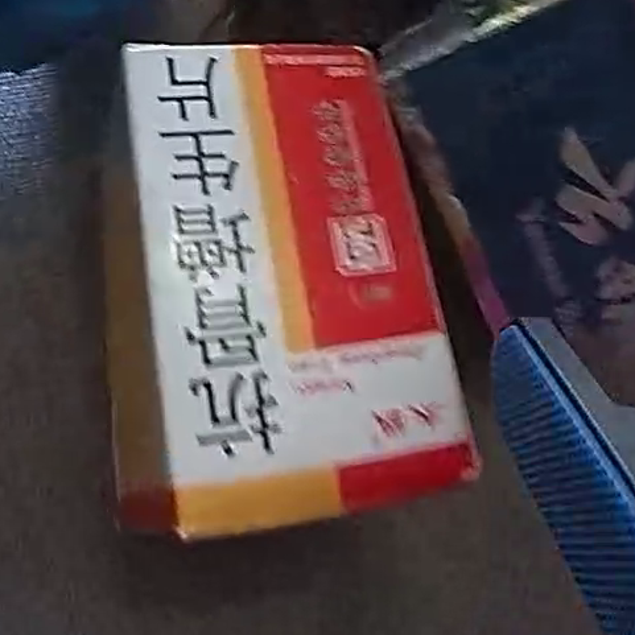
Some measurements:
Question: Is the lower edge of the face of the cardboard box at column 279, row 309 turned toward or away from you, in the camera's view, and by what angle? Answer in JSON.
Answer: {"direction": "toward", "degrees": 15}

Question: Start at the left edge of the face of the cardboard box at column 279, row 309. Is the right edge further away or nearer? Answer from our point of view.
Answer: further away

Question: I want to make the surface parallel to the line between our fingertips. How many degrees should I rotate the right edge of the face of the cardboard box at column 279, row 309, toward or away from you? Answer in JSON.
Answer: {"turn": "toward", "degrees": 6}

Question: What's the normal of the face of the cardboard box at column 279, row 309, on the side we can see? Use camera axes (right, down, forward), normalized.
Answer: [0.27, -0.25, -0.93]

